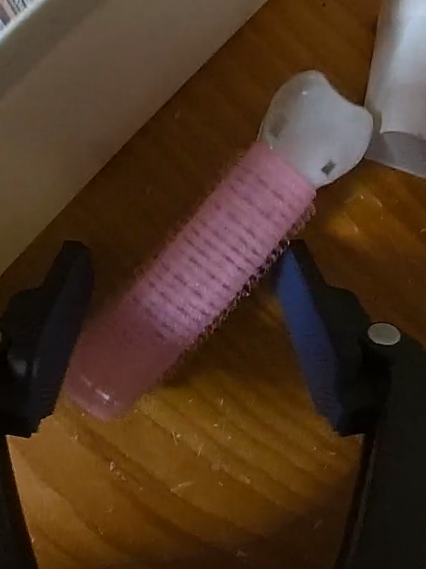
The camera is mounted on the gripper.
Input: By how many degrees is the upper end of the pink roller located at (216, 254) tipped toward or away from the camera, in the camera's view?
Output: Toward by 1°.
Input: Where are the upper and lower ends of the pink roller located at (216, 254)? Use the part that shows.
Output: (346, 94) and (75, 402)
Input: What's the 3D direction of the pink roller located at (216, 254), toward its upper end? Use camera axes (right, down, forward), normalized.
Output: [0.66, -0.75, -0.07]
